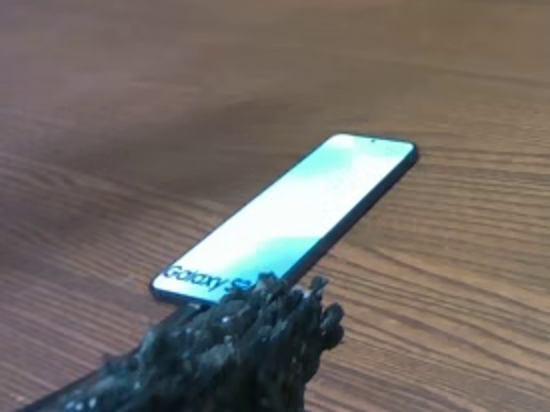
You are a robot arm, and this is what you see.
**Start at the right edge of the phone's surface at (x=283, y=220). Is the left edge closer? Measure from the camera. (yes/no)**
no

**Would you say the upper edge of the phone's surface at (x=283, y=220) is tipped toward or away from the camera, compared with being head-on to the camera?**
away

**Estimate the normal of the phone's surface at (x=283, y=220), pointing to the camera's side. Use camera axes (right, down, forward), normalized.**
(-0.32, -0.79, -0.52)

